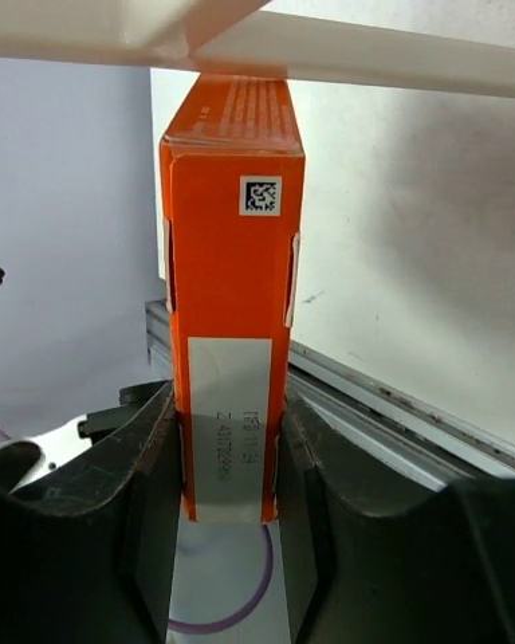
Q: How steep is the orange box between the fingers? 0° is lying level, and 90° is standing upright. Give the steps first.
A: Ends: upper <237, 76>; lower <228, 522>
Axis, lower to upper (right, down, forward): x=0.04, y=-0.85, z=-0.53
Up: x=-0.86, y=0.14, z=-0.49
Result: 6 degrees
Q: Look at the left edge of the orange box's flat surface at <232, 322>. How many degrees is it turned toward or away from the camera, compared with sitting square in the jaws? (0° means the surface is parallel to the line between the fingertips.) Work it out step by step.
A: Normal (right, down, forward): x=0.03, y=0.55, z=-0.84
Line between the fingertips: x=1.00, y=0.00, z=0.06
Result: 1 degree away
